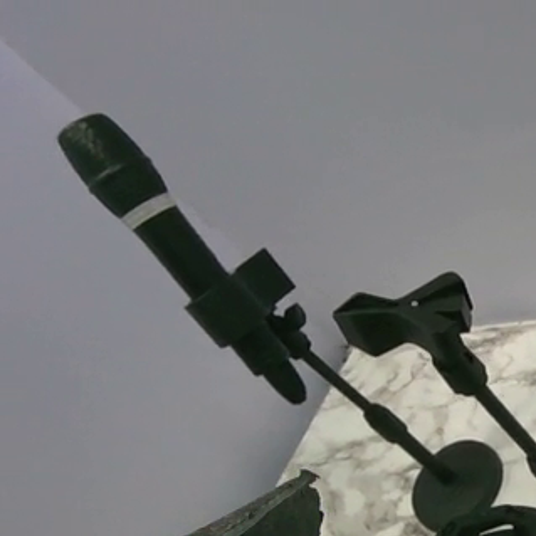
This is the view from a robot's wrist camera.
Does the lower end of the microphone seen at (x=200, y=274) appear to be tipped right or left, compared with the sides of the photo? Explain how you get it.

Ends: lower (x=302, y=401); upper (x=75, y=121)
Result: Right.

